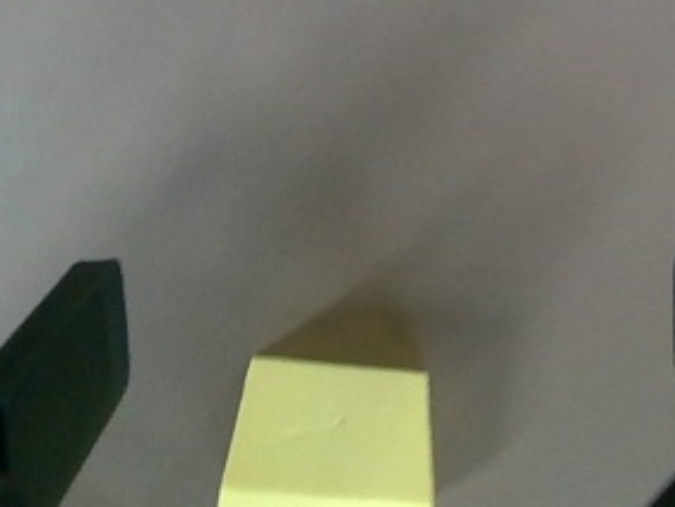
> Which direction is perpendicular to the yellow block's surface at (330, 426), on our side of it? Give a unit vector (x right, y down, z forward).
[0.10, -0.84, -0.53]
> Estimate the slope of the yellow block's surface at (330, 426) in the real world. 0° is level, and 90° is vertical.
88 deg
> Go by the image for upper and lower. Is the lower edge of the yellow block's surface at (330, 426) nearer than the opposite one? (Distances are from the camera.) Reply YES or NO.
YES
